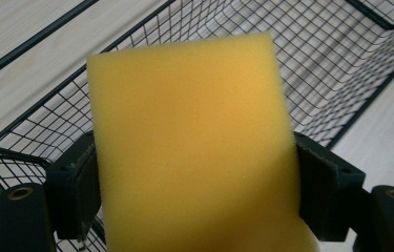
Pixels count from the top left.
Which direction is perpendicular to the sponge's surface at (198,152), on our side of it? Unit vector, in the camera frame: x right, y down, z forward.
(0.16, -0.09, -0.98)
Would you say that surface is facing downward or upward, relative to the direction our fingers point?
up
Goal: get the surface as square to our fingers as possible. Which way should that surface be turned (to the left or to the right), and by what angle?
turn it 3 deg left
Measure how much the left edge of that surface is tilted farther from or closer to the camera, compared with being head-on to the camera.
10 deg closer
